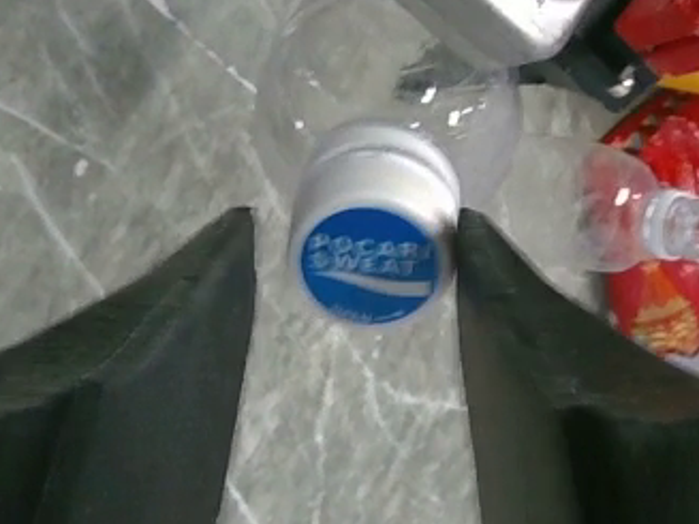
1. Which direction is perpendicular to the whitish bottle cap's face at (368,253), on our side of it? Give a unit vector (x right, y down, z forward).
x=-0.15, y=0.52, z=-0.84
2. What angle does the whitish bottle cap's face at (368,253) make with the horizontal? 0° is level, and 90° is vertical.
49°
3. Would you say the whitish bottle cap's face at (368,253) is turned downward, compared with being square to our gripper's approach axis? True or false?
false
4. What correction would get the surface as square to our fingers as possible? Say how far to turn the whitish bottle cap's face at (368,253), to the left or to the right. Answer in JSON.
{"turn": "right", "degrees": 7}
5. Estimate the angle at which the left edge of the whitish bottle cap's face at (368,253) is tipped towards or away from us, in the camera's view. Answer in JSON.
{"direction": "away", "degrees": 8}
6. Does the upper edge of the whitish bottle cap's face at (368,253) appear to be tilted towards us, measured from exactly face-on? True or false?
true
